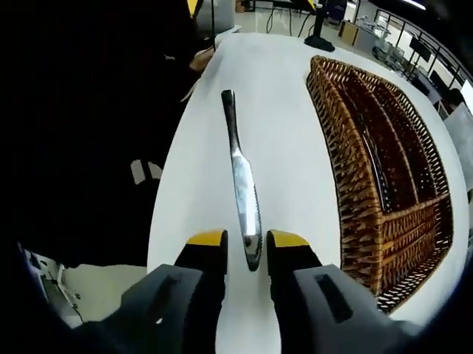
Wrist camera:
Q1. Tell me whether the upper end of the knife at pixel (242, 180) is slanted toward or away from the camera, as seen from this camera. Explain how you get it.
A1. Ends: upper (226, 90); lower (259, 270)
Axis, lower to upper (right, down, forward): [-0.15, -0.90, 0.40]
Result: Away from the camera

